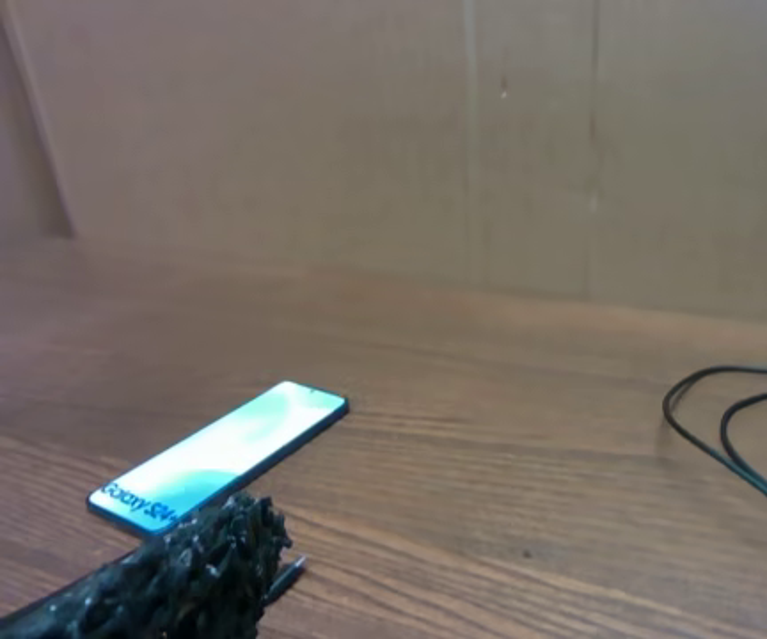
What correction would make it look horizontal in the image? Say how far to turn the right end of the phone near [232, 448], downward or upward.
turn it 31 degrees down
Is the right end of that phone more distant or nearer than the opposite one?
more distant
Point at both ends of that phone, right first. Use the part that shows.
[337, 385] and [102, 526]
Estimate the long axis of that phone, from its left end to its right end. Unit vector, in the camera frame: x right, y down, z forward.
[0.69, -0.38, 0.62]
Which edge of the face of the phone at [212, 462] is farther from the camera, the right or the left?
left
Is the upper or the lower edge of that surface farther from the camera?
upper
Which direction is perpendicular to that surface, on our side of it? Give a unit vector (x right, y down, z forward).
[-0.13, -0.90, -0.41]
